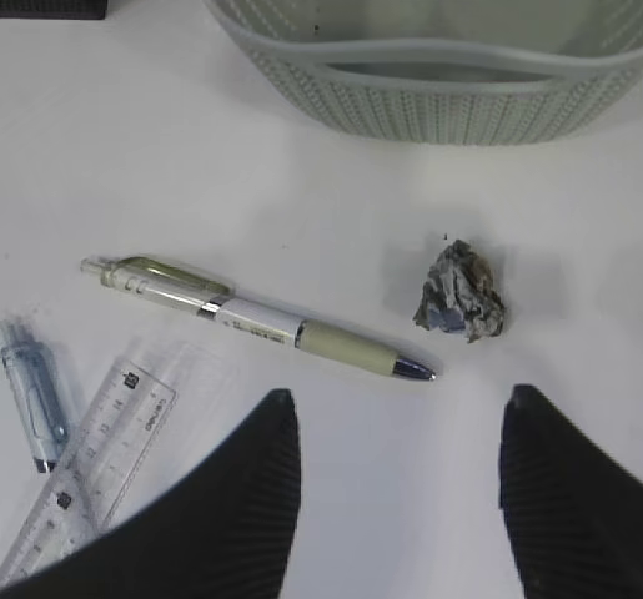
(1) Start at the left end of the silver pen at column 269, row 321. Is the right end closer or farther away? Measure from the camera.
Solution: Closer
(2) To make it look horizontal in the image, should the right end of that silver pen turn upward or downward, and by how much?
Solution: Turn it 20 degrees up
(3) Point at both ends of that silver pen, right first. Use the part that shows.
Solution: column 434, row 380 and column 85, row 255
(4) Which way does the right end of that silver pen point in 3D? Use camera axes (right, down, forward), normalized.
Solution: (0.91, 0.33, -0.24)
